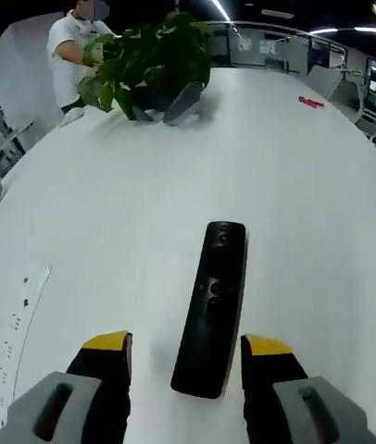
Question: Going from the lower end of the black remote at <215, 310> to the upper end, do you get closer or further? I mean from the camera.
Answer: further

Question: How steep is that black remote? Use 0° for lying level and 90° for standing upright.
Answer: 0 degrees

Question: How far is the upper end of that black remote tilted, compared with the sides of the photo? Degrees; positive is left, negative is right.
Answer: -10

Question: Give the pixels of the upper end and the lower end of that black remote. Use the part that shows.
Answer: <228, 221> and <196, 396>

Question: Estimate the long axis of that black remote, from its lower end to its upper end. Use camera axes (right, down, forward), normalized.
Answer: (0.22, -0.78, 0.59)

